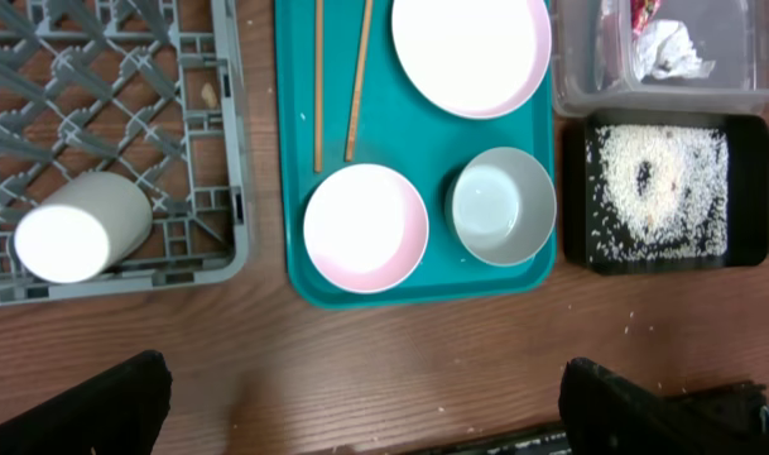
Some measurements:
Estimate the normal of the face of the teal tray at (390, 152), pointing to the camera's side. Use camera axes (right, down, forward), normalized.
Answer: (0.28, 0.02, -0.96)
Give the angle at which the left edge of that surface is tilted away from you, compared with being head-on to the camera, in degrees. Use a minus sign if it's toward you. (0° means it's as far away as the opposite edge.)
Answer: -18
